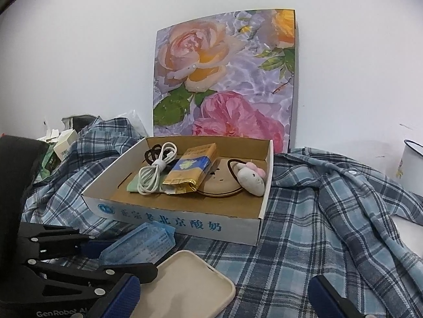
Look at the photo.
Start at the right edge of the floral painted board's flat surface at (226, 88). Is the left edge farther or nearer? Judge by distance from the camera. farther
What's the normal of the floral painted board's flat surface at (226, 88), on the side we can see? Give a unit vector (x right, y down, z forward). [-0.47, 0.18, -0.86]
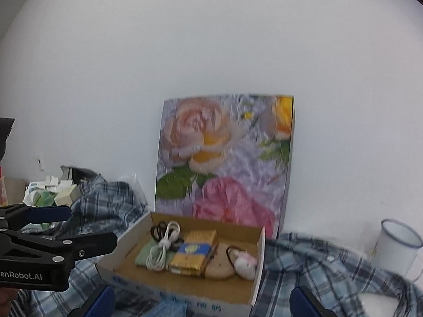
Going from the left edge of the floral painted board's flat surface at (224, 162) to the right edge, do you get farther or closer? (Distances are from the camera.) closer
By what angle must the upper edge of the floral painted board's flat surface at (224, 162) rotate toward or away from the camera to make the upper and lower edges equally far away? turn it 4 degrees toward the camera
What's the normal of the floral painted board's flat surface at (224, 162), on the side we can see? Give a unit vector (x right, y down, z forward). [-0.42, -0.08, -0.90]
